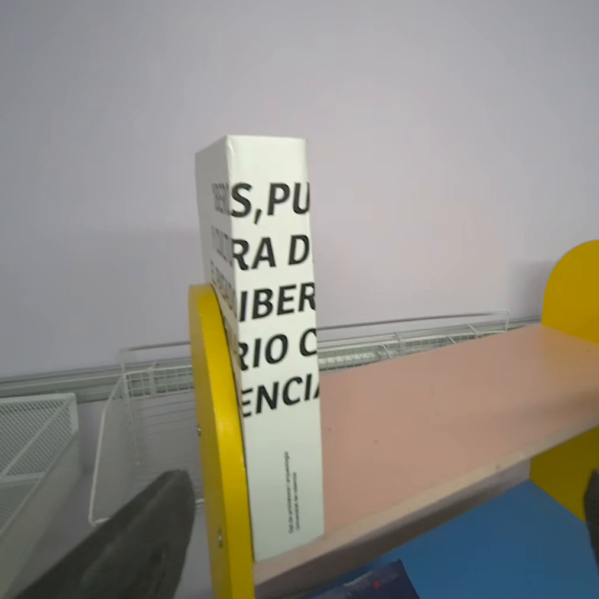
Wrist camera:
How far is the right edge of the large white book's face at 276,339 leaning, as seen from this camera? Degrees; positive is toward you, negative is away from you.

-16

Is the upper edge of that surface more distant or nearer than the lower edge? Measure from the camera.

Nearer.

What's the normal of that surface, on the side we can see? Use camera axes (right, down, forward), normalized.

(0.30, 0.25, -0.92)

